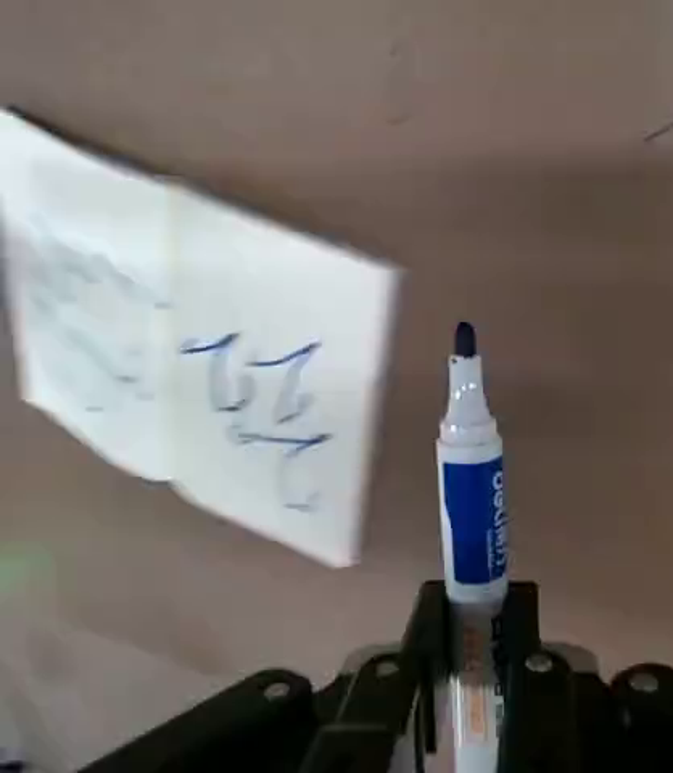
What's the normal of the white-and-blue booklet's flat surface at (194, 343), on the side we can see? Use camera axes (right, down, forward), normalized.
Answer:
x=-0.56, y=0.38, z=-0.74
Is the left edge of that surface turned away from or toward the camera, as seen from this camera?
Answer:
Away
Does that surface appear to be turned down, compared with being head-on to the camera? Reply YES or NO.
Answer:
YES
